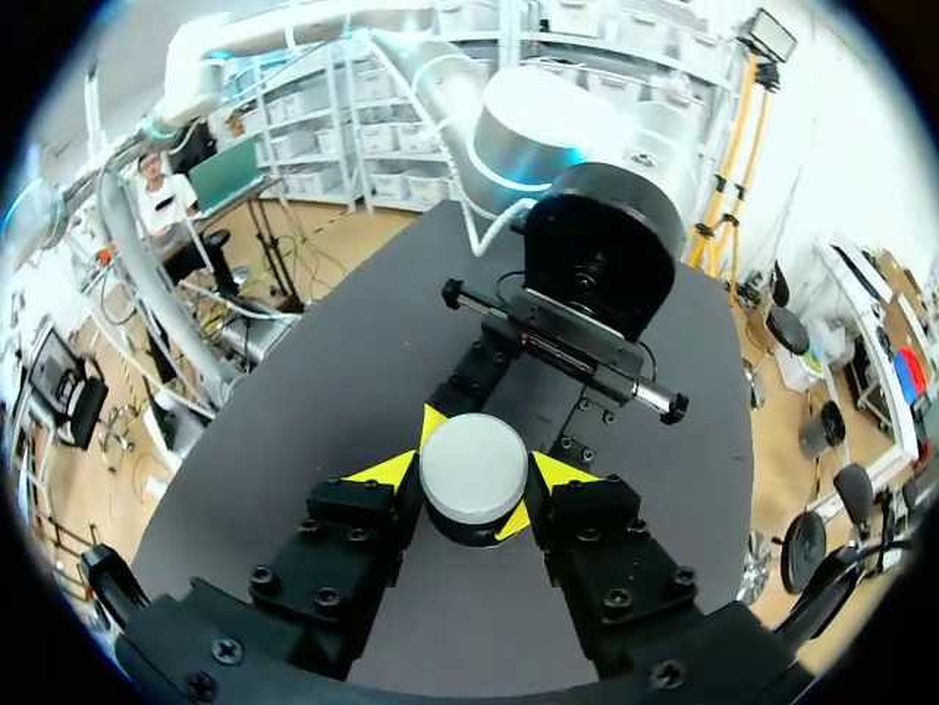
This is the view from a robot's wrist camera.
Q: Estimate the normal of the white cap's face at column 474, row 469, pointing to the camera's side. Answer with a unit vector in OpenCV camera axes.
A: (0.02, -0.53, -0.85)
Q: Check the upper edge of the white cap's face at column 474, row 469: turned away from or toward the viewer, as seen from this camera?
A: away from the viewer
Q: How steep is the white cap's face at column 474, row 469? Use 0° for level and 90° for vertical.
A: 7 degrees
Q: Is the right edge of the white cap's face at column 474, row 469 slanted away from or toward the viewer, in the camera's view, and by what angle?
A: away from the viewer by 2 degrees
